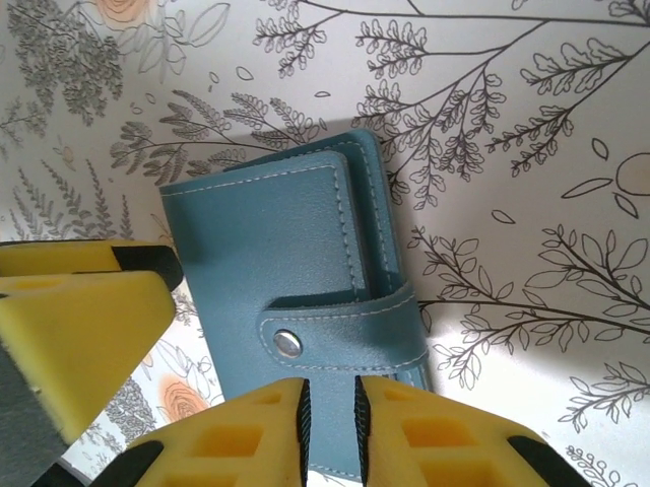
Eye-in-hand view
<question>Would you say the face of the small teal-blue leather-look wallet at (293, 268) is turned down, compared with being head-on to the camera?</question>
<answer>Yes.</answer>
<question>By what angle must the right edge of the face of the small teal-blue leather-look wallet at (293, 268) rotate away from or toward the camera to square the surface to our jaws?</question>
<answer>Turn it away from the camera by 29 degrees.</answer>
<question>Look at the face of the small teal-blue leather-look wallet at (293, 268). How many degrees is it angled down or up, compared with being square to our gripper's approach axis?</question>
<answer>Up by 7 degrees.</answer>
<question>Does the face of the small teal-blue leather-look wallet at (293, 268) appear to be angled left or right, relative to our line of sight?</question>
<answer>Left.</answer>
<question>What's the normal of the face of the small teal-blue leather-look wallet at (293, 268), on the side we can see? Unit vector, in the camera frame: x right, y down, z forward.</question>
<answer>[-0.48, 0.28, -0.83]</answer>
